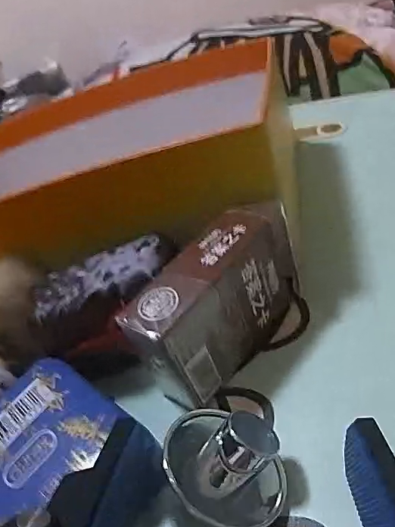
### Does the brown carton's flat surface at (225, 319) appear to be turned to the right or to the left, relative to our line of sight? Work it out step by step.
Normal (right, down, forward): [0.70, 0.23, -0.68]
Result: To the right.

